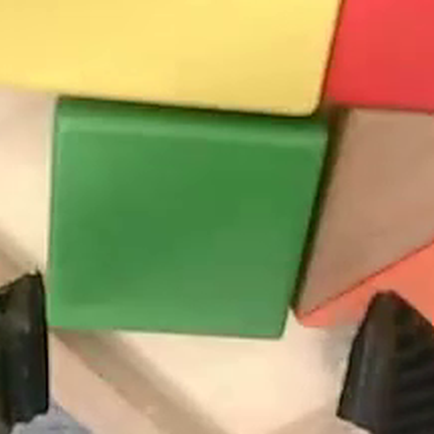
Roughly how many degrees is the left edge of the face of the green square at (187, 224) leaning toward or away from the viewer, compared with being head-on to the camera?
4° toward the viewer

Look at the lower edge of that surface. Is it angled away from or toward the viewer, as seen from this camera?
Away from the viewer

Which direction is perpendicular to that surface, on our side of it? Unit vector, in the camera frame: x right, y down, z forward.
x=0.08, y=0.54, z=-0.84

